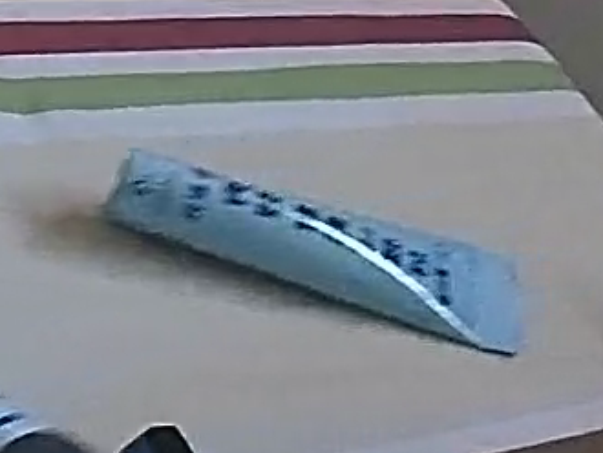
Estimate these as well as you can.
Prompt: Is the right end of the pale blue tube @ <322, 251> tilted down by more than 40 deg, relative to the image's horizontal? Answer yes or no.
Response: No

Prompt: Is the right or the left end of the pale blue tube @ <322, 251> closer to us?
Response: Left

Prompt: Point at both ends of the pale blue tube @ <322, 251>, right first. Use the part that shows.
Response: <530, 319> and <111, 185>

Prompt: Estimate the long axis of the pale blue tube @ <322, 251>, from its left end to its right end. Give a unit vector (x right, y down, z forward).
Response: [0.89, 0.28, 0.35]

